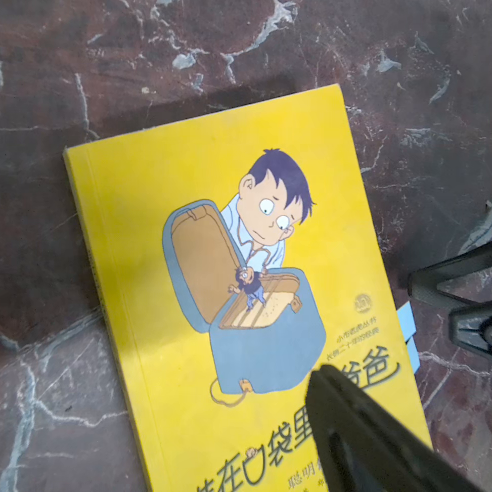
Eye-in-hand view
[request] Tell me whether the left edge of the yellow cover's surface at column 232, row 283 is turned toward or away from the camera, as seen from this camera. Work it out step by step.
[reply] Normal (right, down, forward): x=0.56, y=0.12, z=-0.82
Result: toward
